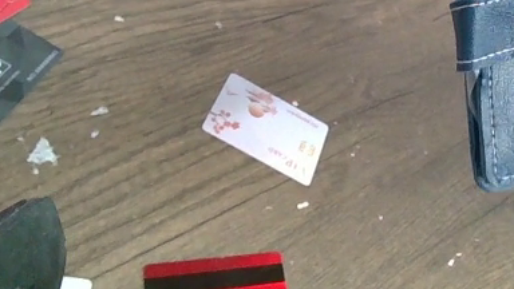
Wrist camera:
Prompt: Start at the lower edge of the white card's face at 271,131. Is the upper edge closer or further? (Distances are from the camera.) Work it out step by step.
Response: Normal (right, down, forward): (0.34, -0.40, -0.85)
Result: Further.

